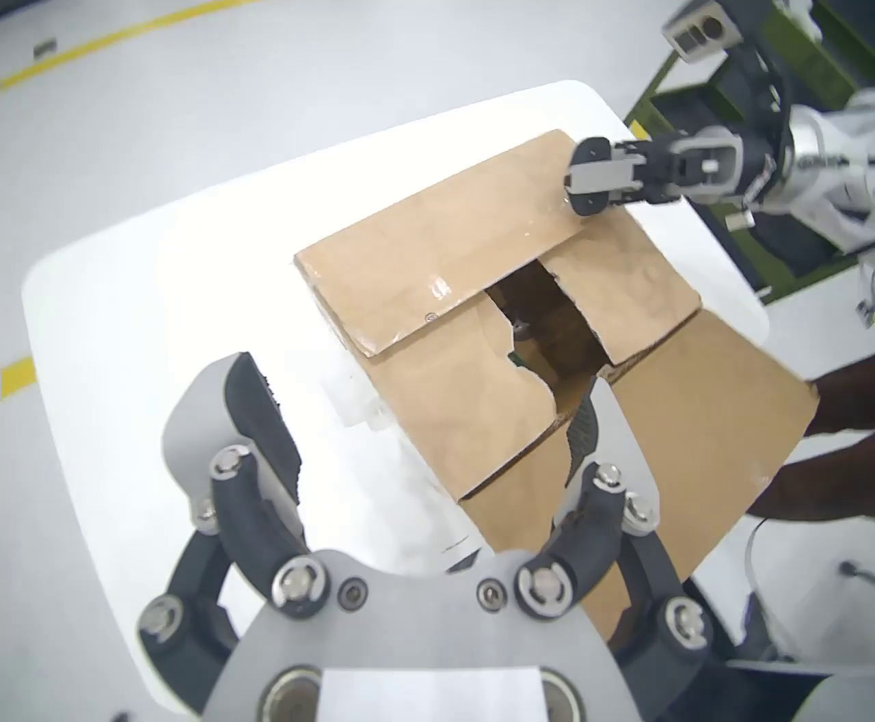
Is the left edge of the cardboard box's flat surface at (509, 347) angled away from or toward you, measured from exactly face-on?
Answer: Toward.
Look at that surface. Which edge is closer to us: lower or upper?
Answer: Lower.
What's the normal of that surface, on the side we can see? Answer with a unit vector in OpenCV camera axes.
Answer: [0.16, -0.24, -0.96]
